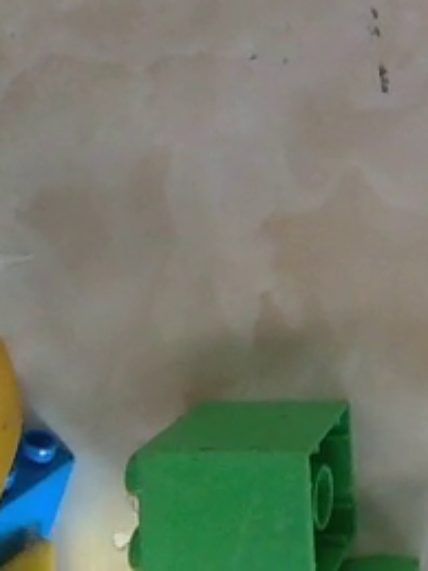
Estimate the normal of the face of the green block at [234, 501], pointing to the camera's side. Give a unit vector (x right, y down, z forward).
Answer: (-0.40, 0.16, -0.90)
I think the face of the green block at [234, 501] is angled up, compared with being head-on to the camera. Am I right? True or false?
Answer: false
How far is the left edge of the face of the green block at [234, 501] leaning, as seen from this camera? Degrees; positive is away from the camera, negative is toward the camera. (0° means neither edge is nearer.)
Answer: 23
